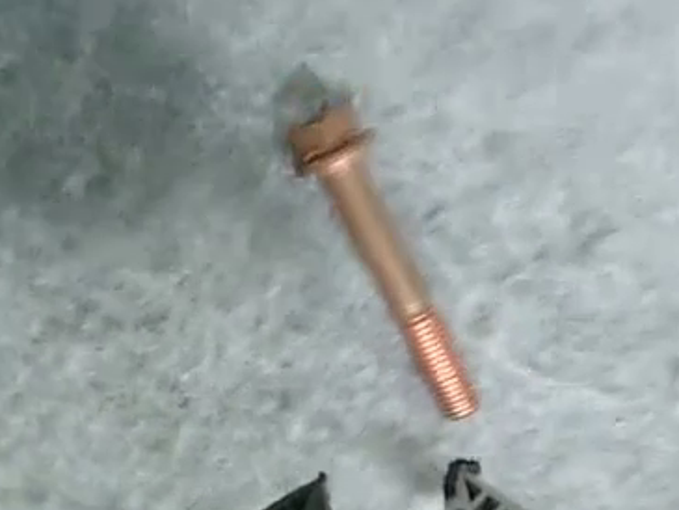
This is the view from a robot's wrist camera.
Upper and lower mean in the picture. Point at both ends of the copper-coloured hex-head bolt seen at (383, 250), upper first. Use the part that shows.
(293, 73) and (466, 416)
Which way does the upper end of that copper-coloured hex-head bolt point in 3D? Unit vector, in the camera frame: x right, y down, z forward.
(-0.46, -0.88, -0.11)
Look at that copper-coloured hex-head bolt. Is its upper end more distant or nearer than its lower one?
Nearer
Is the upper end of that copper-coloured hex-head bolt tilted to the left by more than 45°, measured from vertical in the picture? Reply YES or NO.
NO
